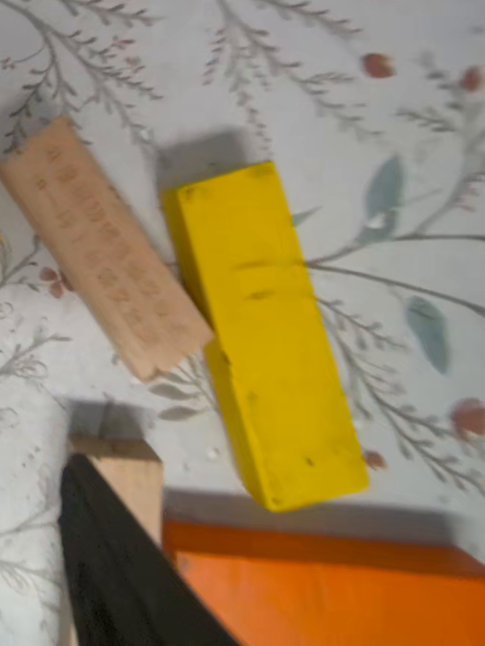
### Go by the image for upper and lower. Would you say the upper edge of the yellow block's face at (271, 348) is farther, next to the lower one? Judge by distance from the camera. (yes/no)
no

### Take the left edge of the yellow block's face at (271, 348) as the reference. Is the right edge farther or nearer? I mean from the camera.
farther

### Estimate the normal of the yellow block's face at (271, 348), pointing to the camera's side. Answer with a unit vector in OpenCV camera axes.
x=0.47, y=0.17, z=-0.87

